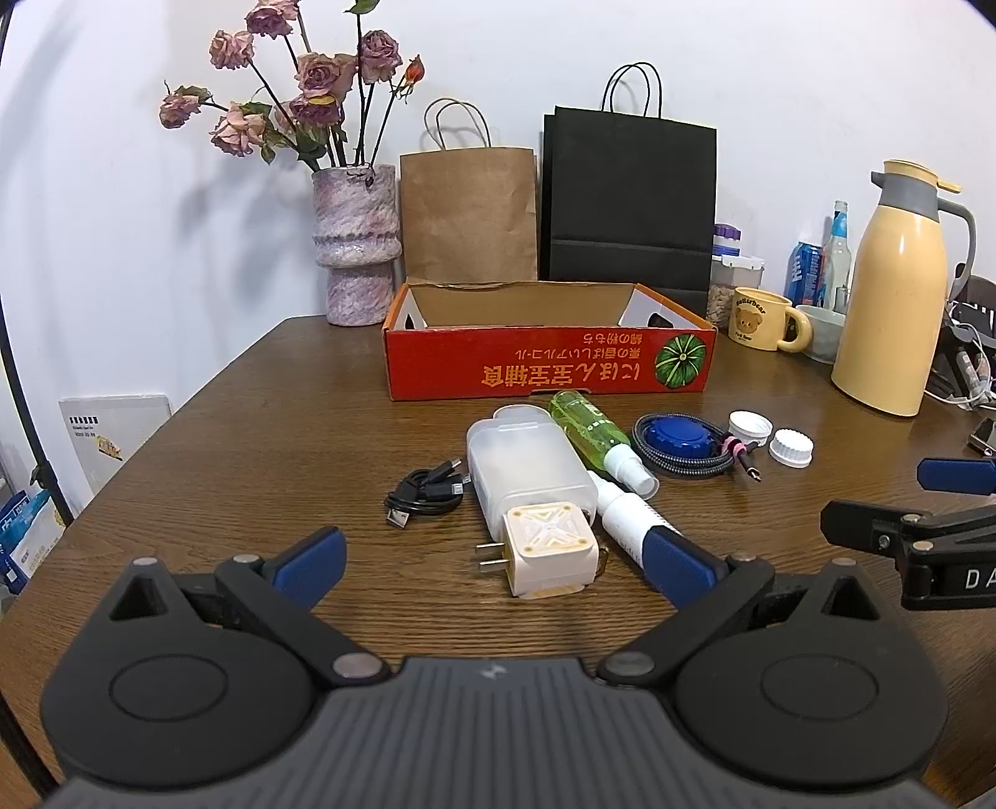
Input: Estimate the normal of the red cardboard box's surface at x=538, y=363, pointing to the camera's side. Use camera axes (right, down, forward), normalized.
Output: x=0.10, y=0.48, z=-0.87
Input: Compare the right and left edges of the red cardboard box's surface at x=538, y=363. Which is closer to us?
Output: left
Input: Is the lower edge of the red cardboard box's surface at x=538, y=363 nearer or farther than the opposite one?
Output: farther
